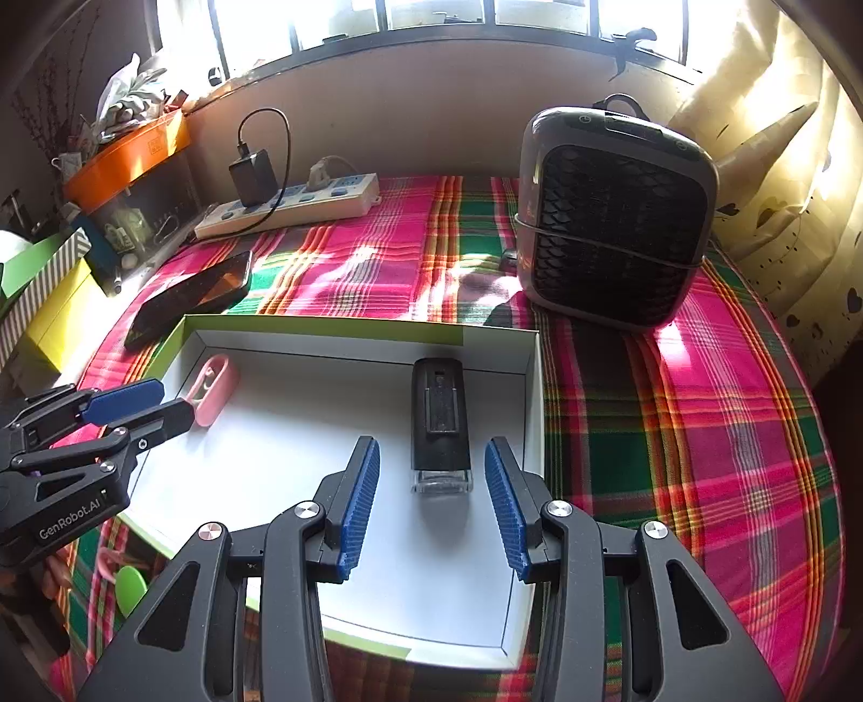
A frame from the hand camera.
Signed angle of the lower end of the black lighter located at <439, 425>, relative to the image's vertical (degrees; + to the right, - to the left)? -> 4
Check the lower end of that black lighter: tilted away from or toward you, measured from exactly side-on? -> Toward me
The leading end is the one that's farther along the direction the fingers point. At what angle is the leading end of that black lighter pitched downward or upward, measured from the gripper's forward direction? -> 37° upward
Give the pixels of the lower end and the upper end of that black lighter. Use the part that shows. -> <443, 494> and <434, 357>
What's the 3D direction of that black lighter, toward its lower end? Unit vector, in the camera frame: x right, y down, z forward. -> [0.05, 0.77, -0.64]
